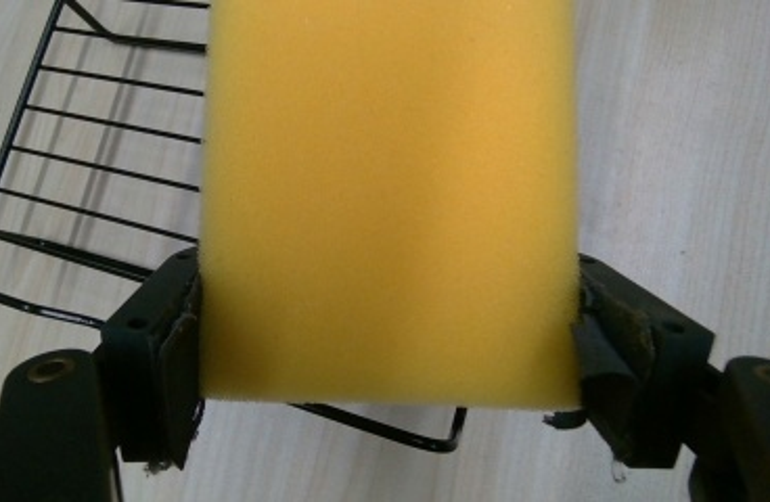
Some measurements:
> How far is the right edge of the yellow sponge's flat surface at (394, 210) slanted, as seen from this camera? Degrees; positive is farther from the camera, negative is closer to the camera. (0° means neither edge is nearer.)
4
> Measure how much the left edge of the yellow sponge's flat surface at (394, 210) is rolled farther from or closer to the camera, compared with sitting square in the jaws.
Farther by 2°
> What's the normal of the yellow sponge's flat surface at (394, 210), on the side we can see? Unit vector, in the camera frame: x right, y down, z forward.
(0.06, -0.05, -1.00)
